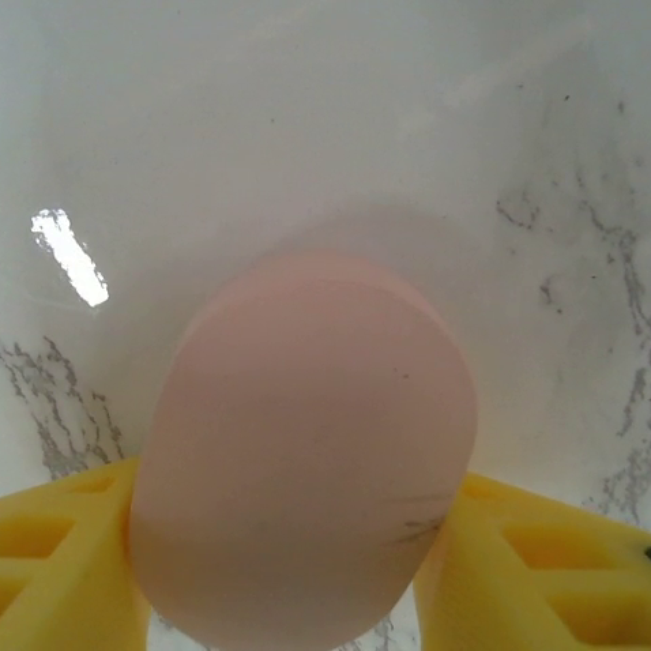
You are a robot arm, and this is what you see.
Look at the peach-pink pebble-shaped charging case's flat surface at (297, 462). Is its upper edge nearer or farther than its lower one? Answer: nearer
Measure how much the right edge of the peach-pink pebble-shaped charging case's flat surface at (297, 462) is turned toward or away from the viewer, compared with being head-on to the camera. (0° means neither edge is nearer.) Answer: away by 4°
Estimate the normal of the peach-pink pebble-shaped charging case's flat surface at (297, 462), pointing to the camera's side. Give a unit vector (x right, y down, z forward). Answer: (0.11, 0.31, -0.94)
